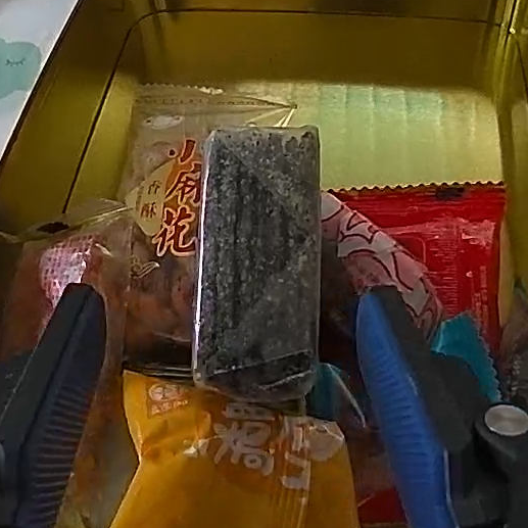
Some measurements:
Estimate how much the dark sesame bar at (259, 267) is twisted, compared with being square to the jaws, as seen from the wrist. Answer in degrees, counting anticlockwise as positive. -1
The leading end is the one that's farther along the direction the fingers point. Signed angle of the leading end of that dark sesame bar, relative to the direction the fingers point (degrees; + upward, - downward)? 52
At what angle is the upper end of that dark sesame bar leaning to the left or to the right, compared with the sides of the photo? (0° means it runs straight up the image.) 0 deg
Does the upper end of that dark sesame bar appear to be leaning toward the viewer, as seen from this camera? No
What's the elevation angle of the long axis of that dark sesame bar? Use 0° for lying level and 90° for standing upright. 15 deg
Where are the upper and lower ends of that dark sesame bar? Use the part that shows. (259, 126) and (259, 408)
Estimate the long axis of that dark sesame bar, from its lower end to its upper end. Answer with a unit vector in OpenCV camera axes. [0.00, -0.98, 0.20]
